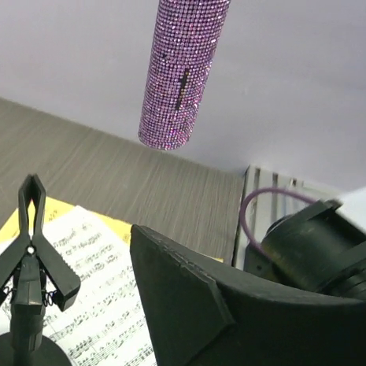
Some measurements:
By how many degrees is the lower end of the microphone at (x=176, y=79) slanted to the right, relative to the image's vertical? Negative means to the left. -10
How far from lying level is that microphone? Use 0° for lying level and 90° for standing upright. 81°.
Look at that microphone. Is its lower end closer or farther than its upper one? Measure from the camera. Farther.
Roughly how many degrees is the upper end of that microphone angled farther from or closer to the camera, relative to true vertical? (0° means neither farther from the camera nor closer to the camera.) 3° closer.
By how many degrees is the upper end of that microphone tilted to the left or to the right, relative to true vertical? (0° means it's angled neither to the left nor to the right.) 8° left.
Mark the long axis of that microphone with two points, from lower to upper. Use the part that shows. (x=163, y=149) and (x=190, y=0)
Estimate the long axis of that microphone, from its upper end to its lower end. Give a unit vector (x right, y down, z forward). [-0.17, 0.77, 0.62]
